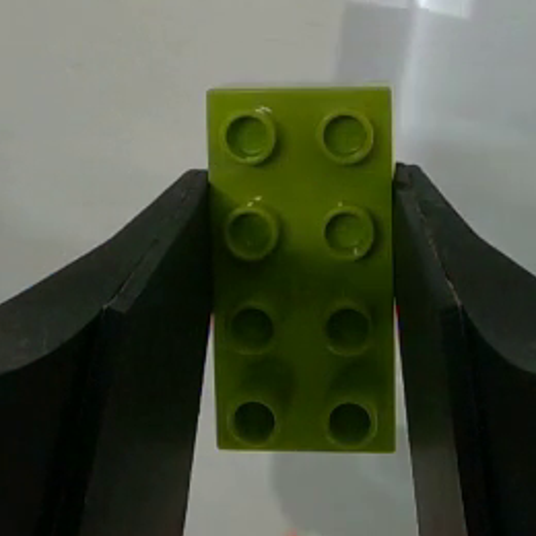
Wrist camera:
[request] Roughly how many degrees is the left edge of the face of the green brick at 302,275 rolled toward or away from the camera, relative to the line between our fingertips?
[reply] away by 2°
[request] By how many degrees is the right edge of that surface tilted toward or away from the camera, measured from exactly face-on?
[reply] toward by 5°
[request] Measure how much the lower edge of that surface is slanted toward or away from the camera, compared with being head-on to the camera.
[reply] away by 11°
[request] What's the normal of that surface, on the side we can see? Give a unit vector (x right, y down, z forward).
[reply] x=-0.12, y=0.18, z=-0.98
